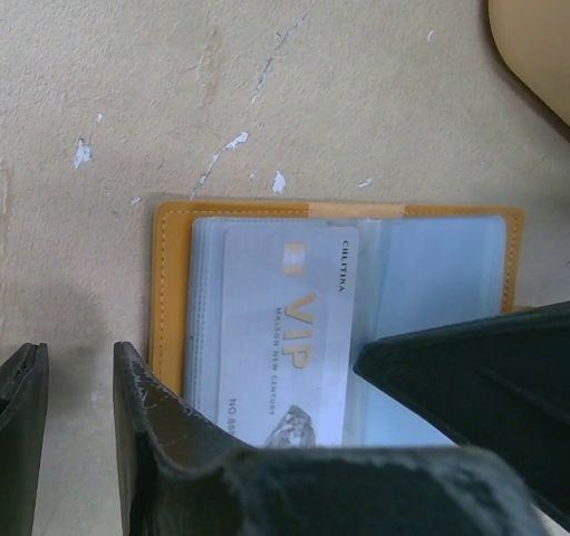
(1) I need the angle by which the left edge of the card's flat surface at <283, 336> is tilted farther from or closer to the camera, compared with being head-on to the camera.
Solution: 38 deg closer.
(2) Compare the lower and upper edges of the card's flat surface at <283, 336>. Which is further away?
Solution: Lower.
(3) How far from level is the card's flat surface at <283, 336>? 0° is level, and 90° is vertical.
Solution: 2 deg.
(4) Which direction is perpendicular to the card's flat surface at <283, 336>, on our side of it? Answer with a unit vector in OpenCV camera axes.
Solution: [0.60, 0.14, -0.79]
